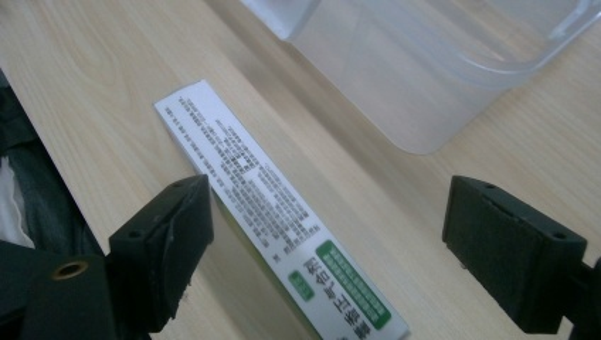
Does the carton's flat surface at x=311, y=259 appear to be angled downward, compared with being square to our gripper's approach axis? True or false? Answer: false
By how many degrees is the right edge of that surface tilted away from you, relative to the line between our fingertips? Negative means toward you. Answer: 3
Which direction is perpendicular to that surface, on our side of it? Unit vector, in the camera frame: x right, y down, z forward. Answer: x=0.07, y=-0.40, z=-0.92
